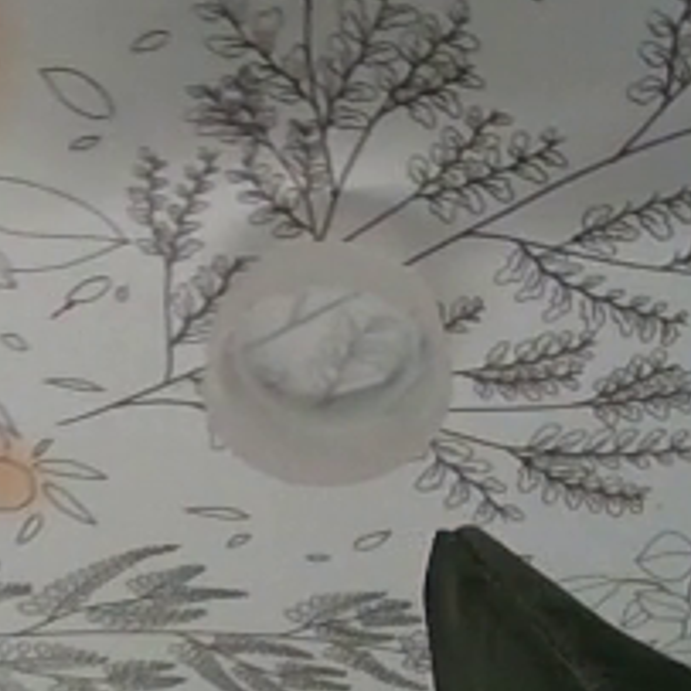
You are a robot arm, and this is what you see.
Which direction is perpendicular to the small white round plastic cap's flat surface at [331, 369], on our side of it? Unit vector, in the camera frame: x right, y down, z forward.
x=0.01, y=0.52, z=-0.86
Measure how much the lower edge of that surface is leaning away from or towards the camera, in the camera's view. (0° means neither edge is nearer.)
Away by 32°
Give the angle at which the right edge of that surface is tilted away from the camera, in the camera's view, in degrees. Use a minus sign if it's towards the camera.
0
